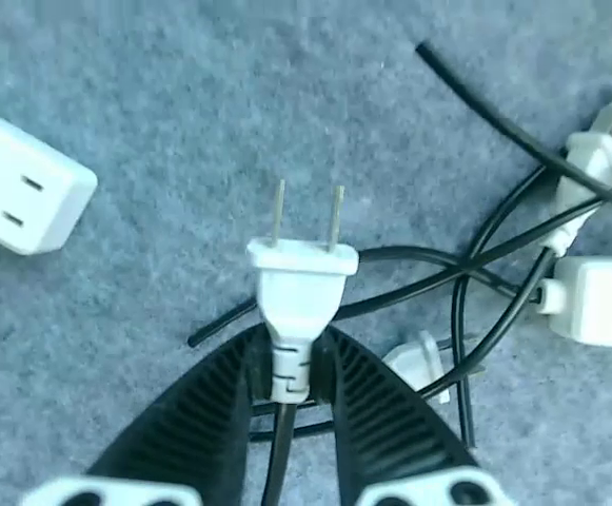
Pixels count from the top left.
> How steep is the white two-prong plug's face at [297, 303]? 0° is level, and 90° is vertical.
5°.
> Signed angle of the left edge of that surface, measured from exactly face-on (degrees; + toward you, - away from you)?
0
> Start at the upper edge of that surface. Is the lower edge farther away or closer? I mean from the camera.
Farther away.
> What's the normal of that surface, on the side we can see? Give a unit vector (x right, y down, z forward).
(0.02, 0.19, -0.98)
